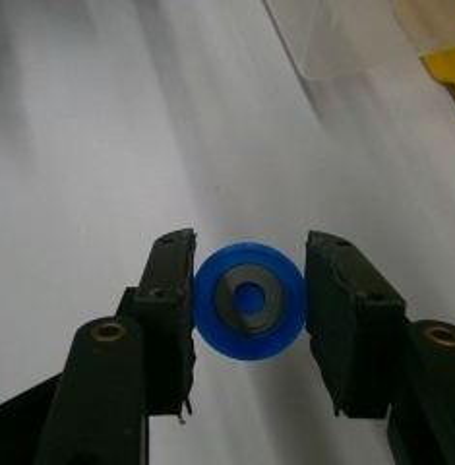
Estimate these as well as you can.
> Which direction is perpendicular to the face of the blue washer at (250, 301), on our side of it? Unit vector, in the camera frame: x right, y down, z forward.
[0.05, -0.05, -1.00]
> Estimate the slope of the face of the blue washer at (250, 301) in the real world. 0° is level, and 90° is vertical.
19 degrees
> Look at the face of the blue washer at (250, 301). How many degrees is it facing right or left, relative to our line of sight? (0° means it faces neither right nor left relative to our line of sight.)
6 degrees right
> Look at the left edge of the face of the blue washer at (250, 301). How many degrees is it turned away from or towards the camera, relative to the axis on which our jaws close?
0 degrees
